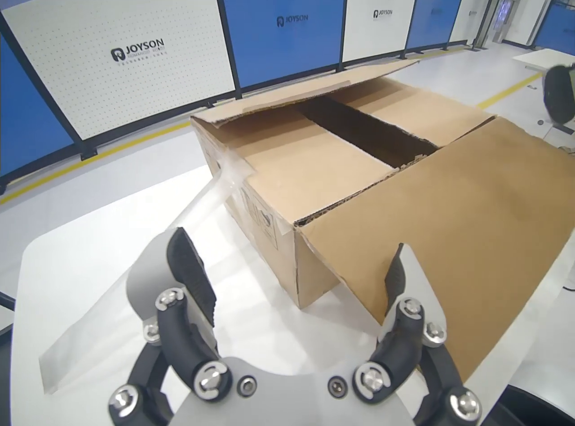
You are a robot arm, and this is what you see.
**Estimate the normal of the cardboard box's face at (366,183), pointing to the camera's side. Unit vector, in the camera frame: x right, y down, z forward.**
(-0.07, -0.69, -0.72)

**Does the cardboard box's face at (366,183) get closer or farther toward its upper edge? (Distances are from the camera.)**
farther

